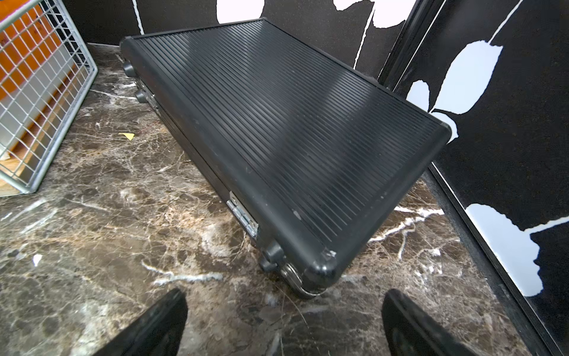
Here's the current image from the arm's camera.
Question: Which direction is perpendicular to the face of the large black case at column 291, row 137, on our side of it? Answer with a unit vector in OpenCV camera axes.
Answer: [0.13, -0.61, -0.78]

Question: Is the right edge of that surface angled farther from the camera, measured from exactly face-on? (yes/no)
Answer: Yes

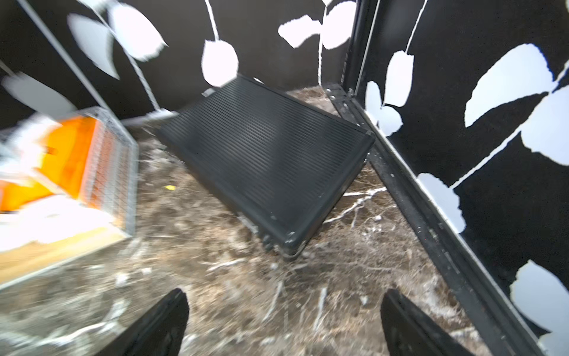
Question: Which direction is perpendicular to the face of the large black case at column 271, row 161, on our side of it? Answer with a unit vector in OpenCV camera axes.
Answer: [-0.06, -0.59, -0.80]

